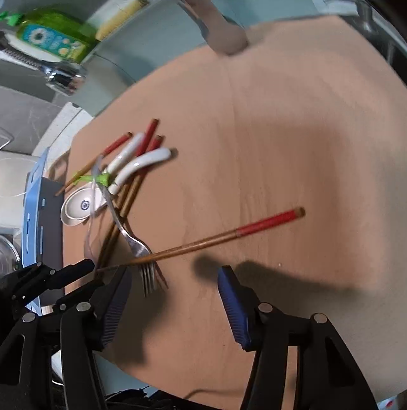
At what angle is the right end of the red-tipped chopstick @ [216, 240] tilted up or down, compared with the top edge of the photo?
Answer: 17° up
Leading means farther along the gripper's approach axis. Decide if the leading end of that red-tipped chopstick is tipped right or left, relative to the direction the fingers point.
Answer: left
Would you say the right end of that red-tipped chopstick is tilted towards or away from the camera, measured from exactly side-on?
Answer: towards
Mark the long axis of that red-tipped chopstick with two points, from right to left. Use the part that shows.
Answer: [304, 210] and [125, 264]
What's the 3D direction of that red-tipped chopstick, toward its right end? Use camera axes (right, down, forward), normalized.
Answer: [0.85, -0.35, -0.40]
